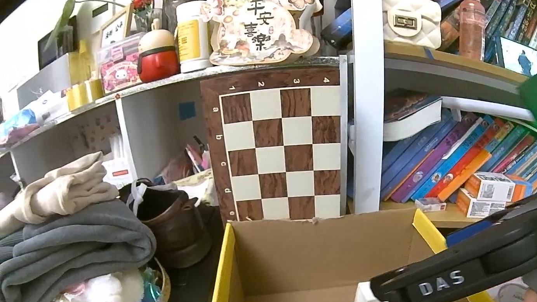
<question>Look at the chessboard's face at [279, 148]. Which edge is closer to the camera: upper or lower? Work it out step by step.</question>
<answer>Normal (right, down, forward): [-0.09, 0.26, -0.96]
Result: The upper edge.</answer>
